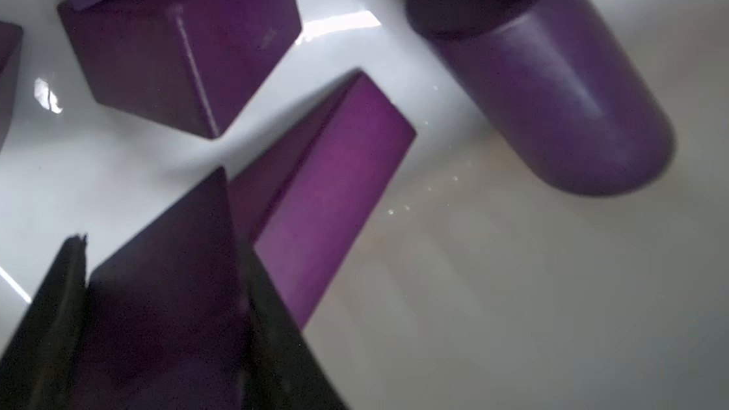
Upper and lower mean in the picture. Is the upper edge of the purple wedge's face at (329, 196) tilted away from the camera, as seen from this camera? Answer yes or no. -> no
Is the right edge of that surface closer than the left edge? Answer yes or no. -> no
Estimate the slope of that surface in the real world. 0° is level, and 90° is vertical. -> 22 deg
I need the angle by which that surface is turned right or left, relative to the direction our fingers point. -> 17 deg right
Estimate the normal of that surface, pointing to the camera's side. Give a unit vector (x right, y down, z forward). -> [0.62, 0.33, -0.71]
